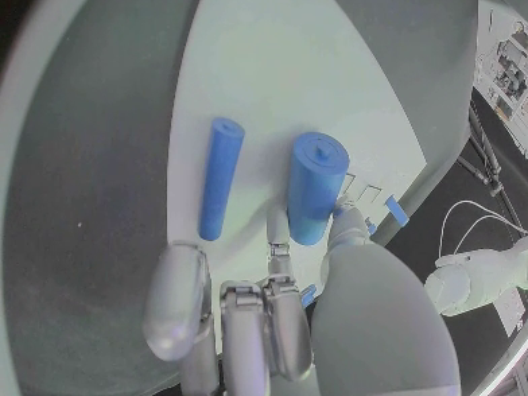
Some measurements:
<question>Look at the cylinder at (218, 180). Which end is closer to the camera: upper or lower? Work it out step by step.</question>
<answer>Ends: upper (231, 120); lower (209, 240)
Axis, lower to upper (right, down, forward): [0.32, -0.79, -0.52]
Result: Upper</answer>
